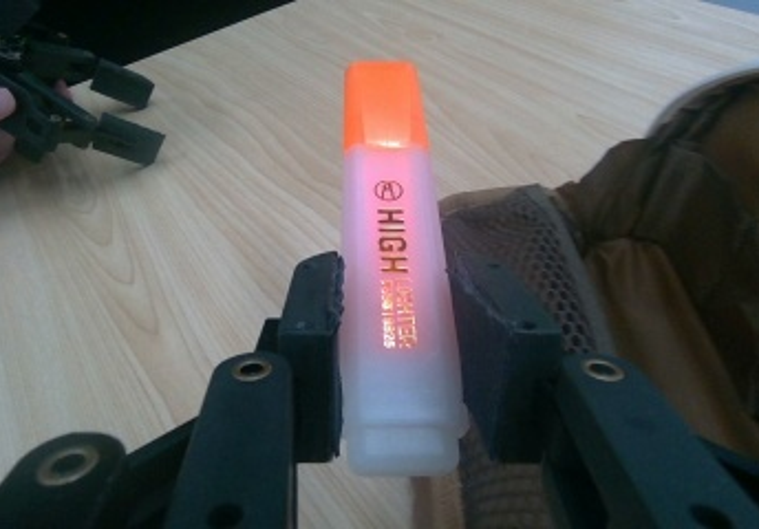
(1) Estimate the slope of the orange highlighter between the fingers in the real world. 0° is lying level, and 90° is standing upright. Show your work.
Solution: Ends: lower (405, 475); upper (380, 60)
Axis, upper to lower (right, down, forward): (0.04, 0.87, -0.49)
Up: (-0.07, -0.65, -0.76)
Result: 12°
